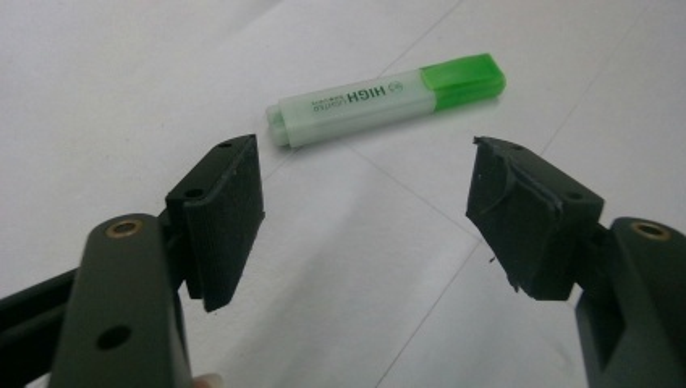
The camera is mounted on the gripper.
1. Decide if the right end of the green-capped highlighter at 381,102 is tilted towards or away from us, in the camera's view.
away
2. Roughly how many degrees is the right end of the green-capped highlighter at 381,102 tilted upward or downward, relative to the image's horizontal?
14° up
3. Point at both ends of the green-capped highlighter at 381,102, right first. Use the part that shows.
503,71 and 270,130
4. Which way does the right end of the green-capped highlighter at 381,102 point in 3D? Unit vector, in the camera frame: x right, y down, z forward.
(0.95, -0.27, 0.12)
